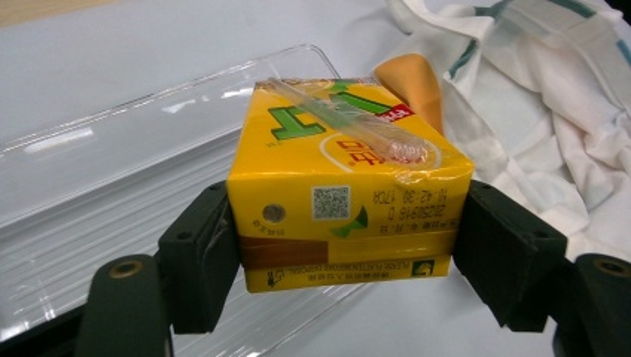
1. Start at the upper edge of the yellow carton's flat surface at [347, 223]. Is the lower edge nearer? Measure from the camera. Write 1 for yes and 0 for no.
0
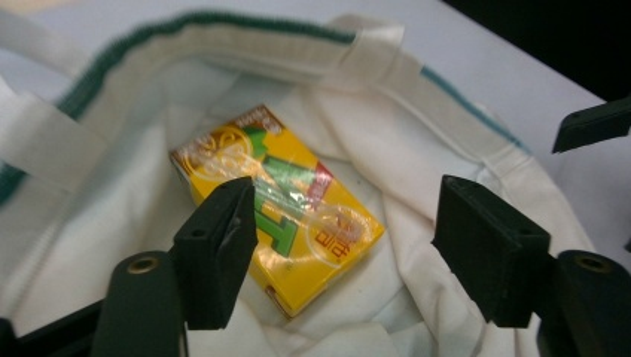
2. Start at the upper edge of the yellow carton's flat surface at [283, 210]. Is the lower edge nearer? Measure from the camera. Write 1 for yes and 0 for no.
1
